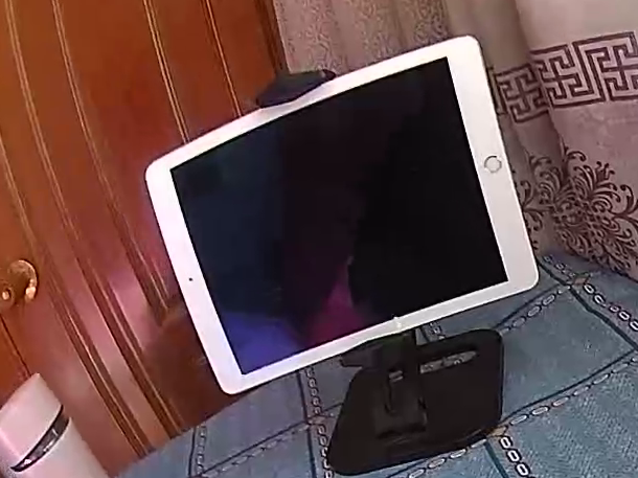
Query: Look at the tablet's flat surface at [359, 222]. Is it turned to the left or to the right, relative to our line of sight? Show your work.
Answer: Normal (right, down, forward): x=-0.24, y=0.16, z=-0.96
Result: to the left
